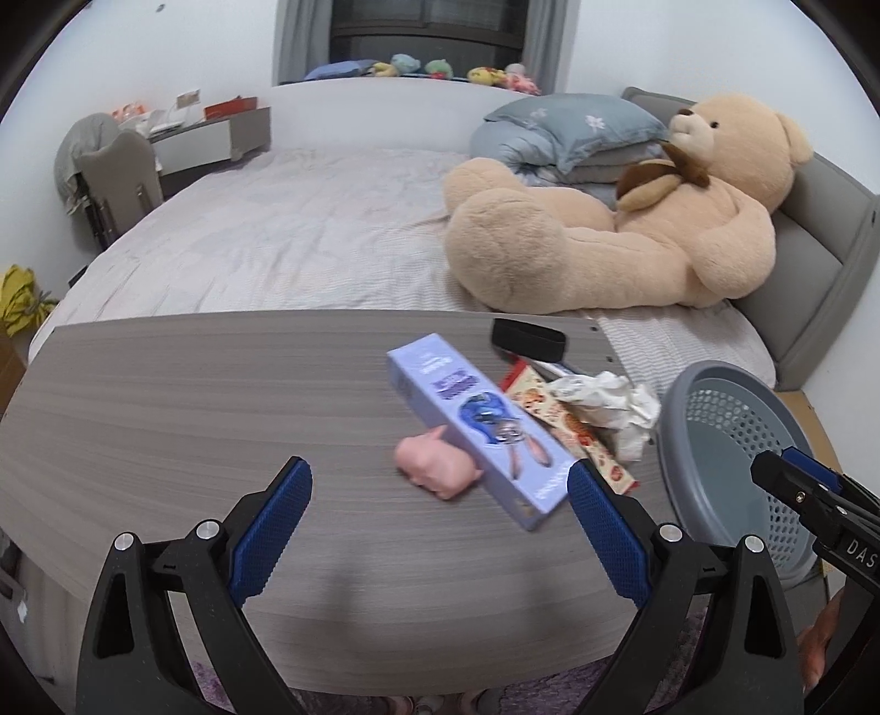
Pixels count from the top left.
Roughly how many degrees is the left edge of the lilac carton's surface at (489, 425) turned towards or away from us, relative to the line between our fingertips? 5 degrees towards
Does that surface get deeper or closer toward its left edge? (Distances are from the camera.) Closer
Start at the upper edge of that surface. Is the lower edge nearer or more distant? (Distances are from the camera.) Nearer
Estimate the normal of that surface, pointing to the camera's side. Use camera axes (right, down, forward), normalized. [0.10, -0.71, -0.70]
